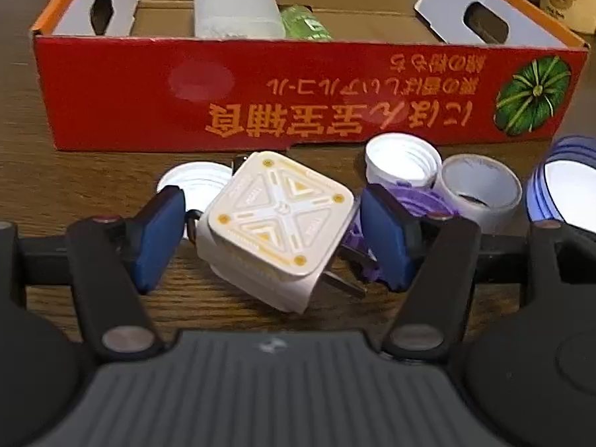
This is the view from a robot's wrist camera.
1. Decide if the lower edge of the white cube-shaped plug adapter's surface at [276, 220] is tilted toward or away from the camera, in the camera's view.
Toward the camera.
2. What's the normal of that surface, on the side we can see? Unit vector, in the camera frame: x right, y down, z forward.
(0.12, -0.63, -0.76)
